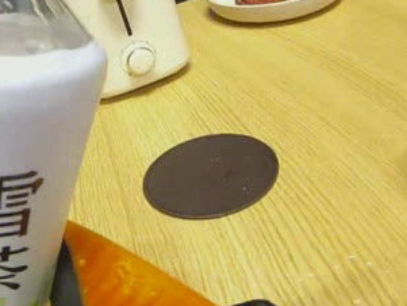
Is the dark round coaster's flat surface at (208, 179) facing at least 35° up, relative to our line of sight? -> yes
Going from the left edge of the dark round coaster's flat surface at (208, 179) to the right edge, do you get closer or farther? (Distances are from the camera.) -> closer
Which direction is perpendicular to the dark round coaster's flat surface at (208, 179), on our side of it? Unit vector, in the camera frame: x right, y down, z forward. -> [-0.15, -0.72, -0.68]
